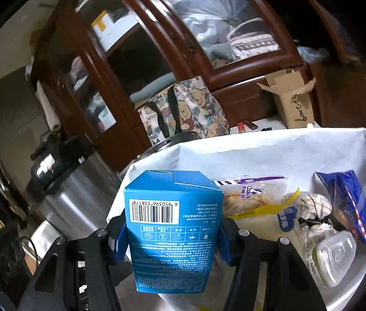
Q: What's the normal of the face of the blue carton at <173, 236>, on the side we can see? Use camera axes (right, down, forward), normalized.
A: (0.06, 0.01, -1.00)
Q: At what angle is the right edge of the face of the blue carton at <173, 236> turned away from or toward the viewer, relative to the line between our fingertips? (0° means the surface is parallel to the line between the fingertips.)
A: 1° toward the viewer.
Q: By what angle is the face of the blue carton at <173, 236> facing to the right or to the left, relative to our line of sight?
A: 0°.
